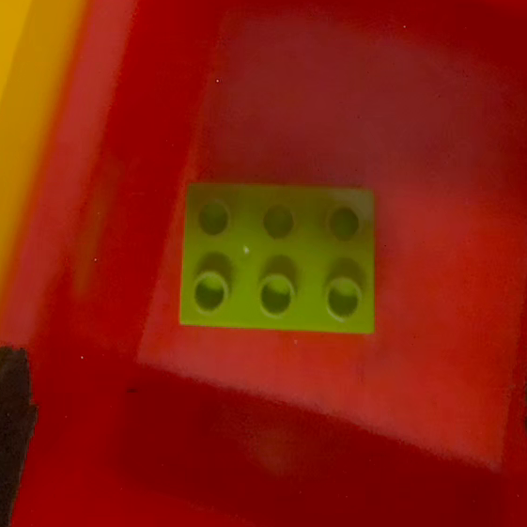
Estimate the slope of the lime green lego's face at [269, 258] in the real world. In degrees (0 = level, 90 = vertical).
2 degrees
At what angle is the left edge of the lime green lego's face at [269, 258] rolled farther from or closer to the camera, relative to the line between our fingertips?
4 degrees farther from the camera
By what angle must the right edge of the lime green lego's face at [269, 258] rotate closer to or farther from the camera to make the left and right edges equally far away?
Turn it 3 degrees farther from the camera
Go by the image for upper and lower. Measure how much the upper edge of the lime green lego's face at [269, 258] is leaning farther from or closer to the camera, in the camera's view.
8 degrees closer to the camera
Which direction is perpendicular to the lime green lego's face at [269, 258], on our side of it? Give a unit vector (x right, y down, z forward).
[-0.07, 0.14, -0.99]
